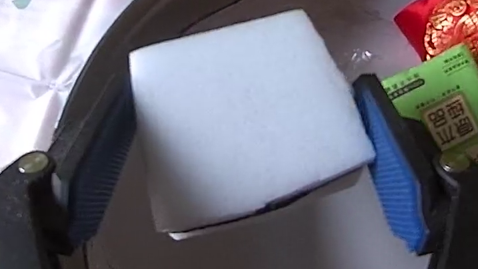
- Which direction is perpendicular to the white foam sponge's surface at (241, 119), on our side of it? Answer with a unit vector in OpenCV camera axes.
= x=-0.02, y=-0.34, z=-0.94
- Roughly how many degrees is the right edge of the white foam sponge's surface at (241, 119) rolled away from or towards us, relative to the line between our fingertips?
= Towards us by 2°.
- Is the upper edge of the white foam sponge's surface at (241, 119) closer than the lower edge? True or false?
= False.
